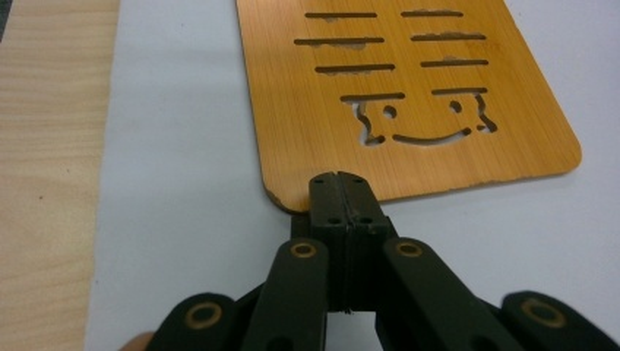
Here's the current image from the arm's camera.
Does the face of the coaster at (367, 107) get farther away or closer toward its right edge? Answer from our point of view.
Farther away.
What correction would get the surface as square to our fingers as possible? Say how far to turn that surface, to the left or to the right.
Turn it 13° to the left.
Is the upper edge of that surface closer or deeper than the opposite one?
Deeper.
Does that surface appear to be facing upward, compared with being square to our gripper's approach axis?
Yes.
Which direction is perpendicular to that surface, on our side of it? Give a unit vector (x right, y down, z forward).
(0.18, -0.37, -0.91)
